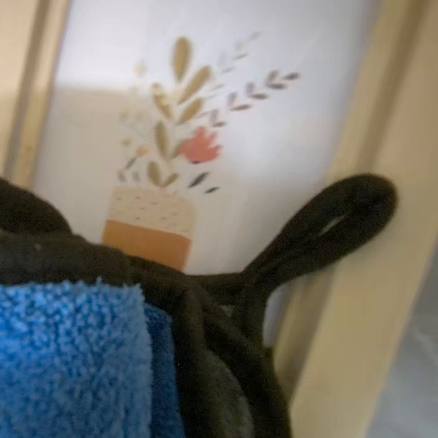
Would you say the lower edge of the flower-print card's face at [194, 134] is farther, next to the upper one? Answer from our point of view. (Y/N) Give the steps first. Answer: Normal (right, down, forward): x=0.20, y=-0.08, z=-0.98
Result: N
